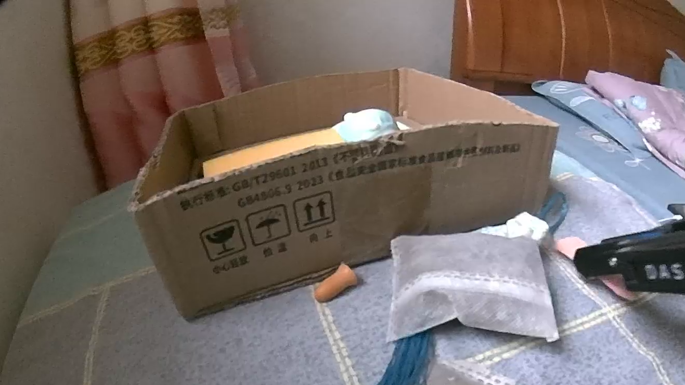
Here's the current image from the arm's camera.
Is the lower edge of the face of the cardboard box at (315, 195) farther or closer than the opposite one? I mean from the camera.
Farther.
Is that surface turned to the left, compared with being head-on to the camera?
No.
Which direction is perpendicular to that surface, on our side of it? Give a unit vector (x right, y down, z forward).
x=0.32, y=0.40, z=-0.86
